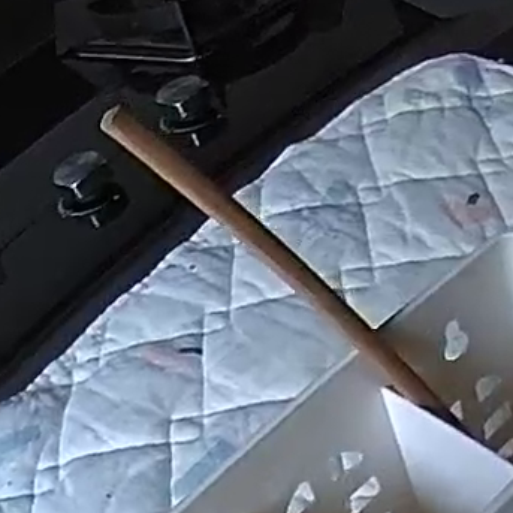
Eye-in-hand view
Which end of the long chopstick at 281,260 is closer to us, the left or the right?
the left end

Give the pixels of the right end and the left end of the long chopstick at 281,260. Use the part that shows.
445,421 and 105,114

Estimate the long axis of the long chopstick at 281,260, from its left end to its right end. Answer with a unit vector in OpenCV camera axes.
[0.68, 0.64, 0.35]

